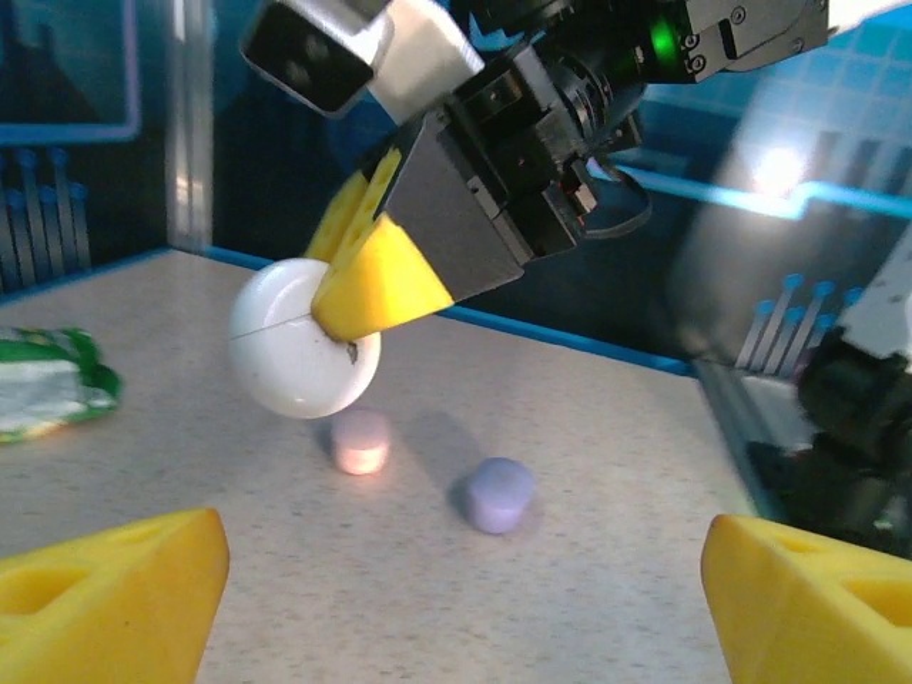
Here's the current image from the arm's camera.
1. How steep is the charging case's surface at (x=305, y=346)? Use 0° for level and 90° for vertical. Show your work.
Normal (right, down, forward): (0.64, -0.12, -0.76)
Up: (0.17, -0.90, -0.40)
Result: 58°
